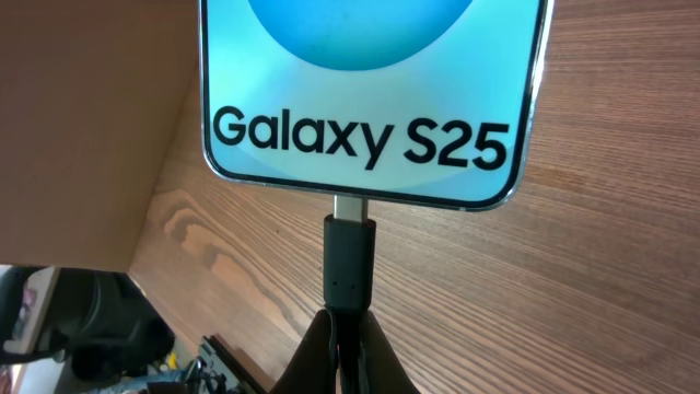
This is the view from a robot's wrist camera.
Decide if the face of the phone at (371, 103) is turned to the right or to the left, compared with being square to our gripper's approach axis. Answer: left
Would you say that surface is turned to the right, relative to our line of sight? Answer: no
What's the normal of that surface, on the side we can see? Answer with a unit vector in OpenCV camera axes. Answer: [-0.24, 0.19, -0.95]
